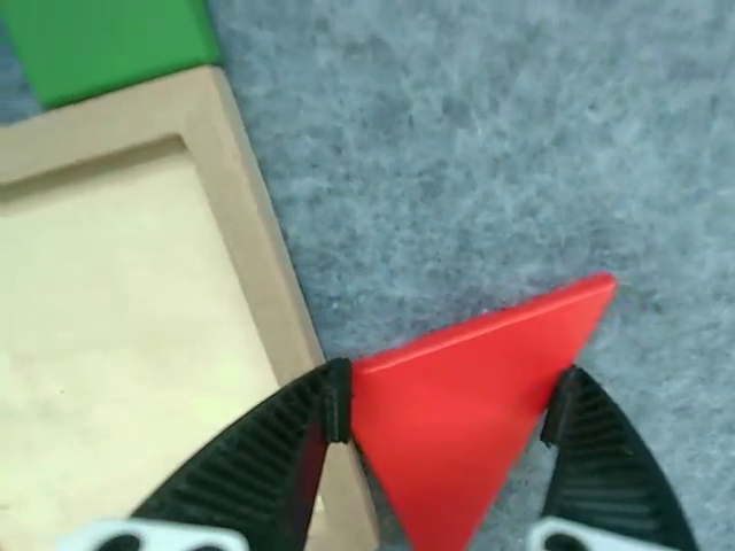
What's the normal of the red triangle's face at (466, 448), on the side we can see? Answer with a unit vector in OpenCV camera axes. [-0.03, 0.44, -0.90]
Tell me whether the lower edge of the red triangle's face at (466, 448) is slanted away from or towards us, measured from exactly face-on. Away from us.
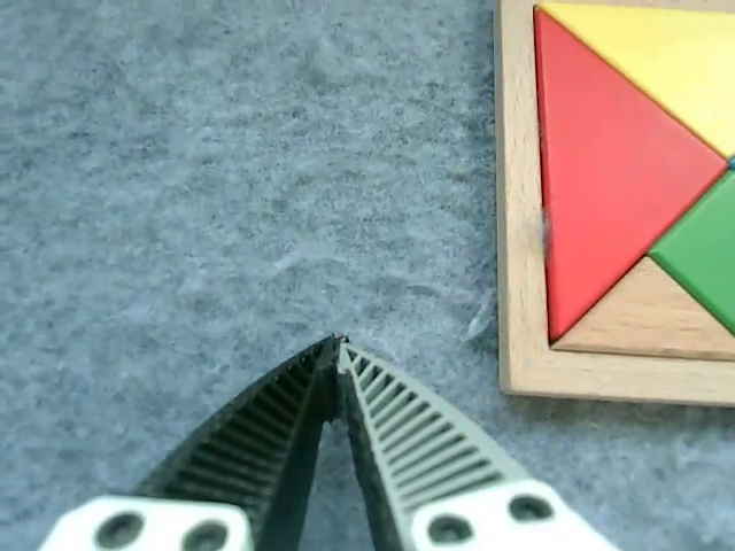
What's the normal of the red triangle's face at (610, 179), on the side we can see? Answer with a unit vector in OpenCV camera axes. [-0.01, -0.30, -0.95]
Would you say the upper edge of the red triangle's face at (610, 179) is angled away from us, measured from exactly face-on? Yes.
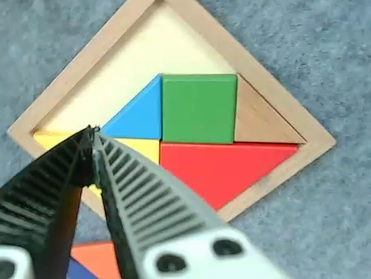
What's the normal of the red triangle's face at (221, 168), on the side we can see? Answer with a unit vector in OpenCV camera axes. [0.06, 0.46, -0.89]
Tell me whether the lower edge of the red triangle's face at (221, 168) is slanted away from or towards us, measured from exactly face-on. Away from us.
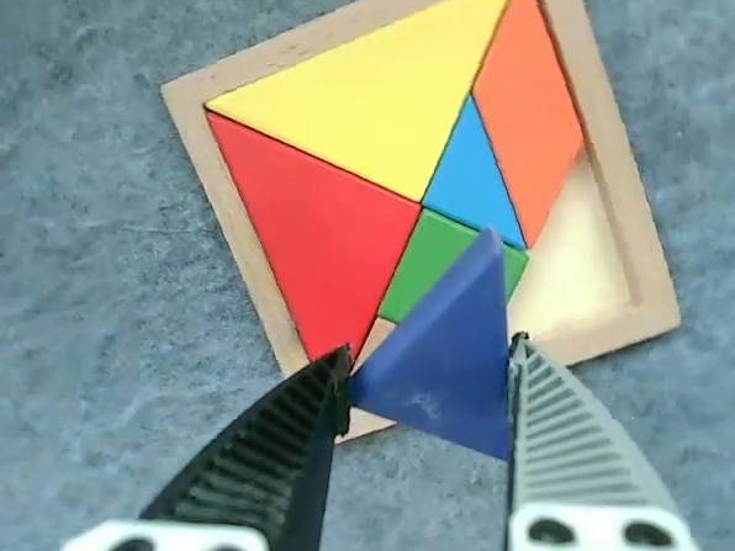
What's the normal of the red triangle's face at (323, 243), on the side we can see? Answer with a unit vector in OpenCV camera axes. [-0.09, 0.15, -0.98]
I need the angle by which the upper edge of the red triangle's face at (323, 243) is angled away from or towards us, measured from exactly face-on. 5° towards us.
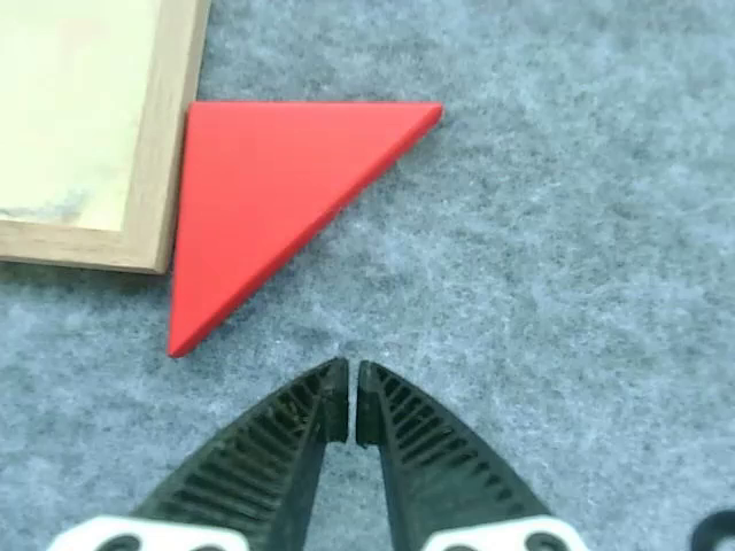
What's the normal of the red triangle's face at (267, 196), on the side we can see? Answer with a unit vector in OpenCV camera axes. [-0.05, -0.17, -0.98]
